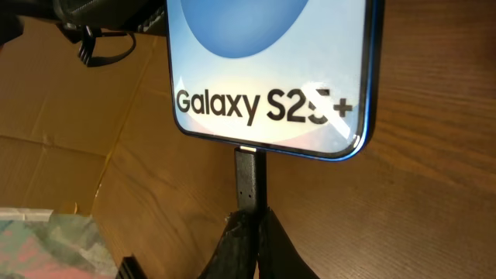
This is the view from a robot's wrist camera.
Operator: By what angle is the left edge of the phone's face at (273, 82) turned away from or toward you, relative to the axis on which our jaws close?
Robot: away from me by 32 degrees
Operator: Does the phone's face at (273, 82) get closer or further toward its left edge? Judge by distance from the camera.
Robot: further
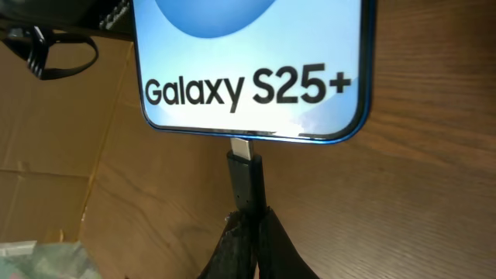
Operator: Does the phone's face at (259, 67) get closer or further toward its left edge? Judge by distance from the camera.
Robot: further
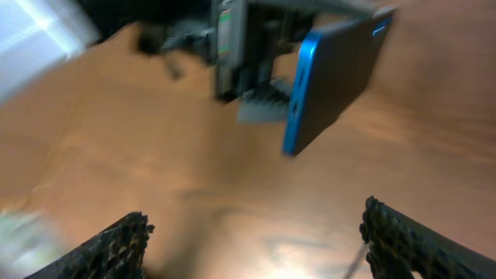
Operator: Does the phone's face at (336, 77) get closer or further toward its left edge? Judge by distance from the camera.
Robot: closer
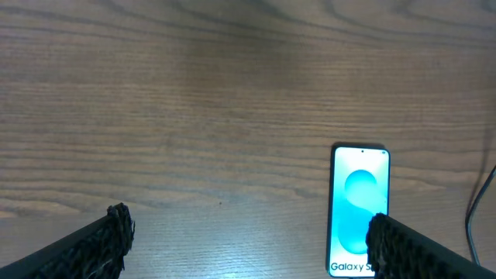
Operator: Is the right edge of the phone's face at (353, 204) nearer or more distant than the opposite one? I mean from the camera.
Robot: more distant
